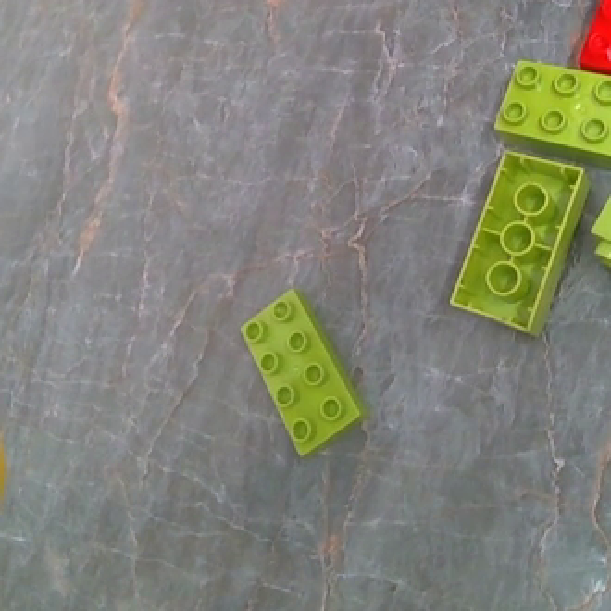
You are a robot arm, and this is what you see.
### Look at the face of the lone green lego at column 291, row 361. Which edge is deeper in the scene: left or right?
Left.

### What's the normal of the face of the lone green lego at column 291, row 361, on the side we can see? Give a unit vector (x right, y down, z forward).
x=-0.47, y=-0.16, z=-0.87

